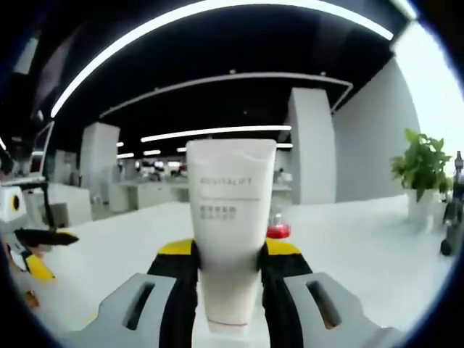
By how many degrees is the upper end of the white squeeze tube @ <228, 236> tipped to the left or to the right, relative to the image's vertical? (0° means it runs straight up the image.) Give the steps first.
Ends: upper <226, 138>; lower <231, 331>
Result: 2 degrees left
